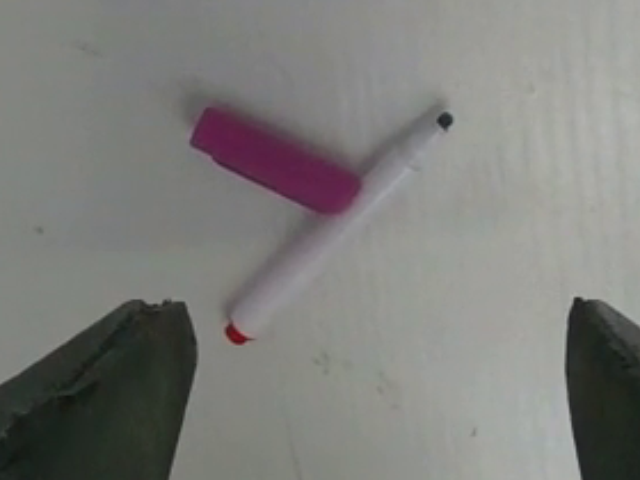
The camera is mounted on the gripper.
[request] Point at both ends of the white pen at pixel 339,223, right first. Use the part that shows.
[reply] 449,113 and 226,336
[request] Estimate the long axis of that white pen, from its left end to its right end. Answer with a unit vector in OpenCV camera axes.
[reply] x=0.63, y=-0.63, z=-0.45
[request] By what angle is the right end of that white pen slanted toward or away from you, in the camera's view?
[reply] 26 degrees toward.
